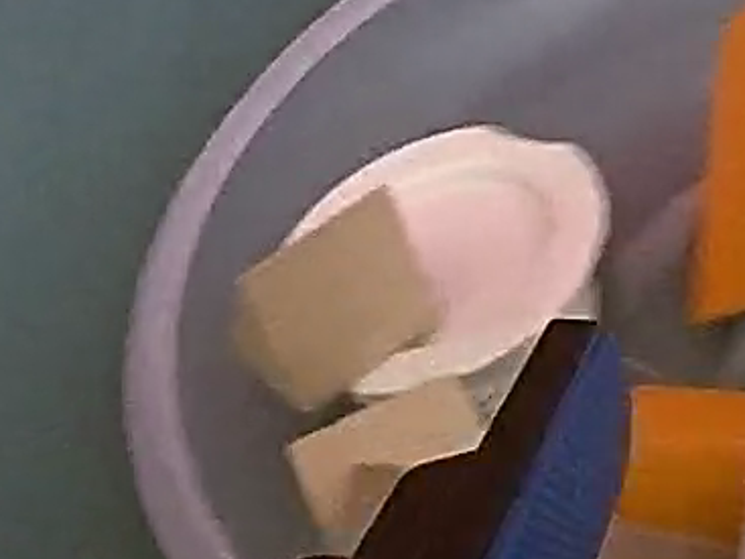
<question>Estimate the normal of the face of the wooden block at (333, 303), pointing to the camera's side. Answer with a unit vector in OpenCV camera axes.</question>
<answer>(0.03, 0.26, -0.97)</answer>
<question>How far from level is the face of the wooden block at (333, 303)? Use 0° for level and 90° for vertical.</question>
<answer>64°</answer>
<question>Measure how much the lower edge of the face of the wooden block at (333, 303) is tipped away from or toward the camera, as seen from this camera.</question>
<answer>away by 16°</answer>
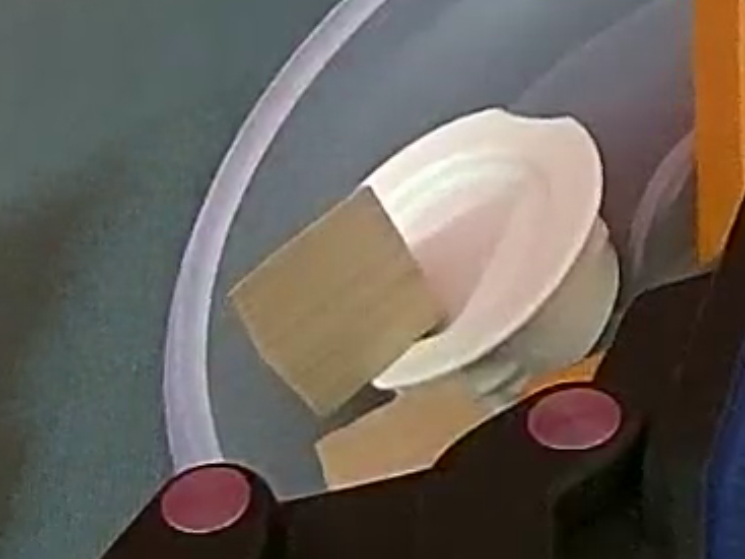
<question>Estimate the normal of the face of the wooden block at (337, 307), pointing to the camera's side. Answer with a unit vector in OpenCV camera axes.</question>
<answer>(-0.05, 0.14, -0.99)</answer>
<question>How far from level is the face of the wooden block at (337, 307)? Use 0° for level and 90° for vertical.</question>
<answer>60°</answer>
